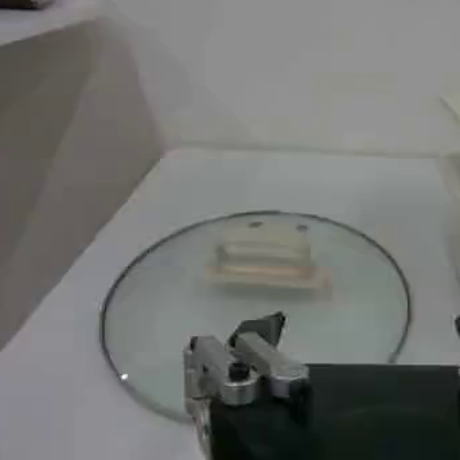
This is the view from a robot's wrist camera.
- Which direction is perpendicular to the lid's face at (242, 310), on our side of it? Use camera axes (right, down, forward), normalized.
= (-0.08, -0.81, -0.58)
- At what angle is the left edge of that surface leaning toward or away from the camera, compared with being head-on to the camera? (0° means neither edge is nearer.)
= Away by 6 deg
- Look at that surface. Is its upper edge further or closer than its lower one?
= Further
